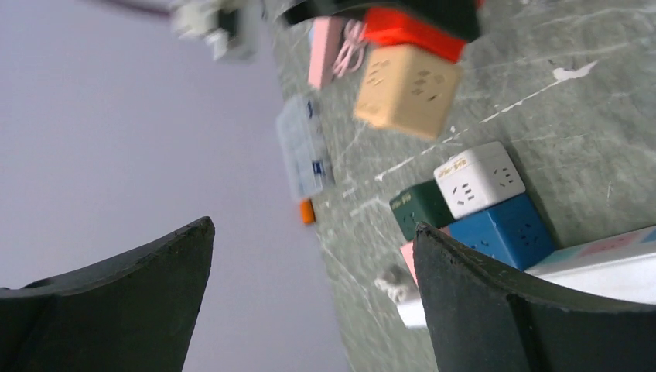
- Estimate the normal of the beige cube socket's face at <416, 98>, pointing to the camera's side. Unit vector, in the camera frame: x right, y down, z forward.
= x=0.31, y=0.30, z=-0.90
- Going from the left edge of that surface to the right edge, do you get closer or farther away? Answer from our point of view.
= Farther away.
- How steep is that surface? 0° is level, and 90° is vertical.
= 79°.
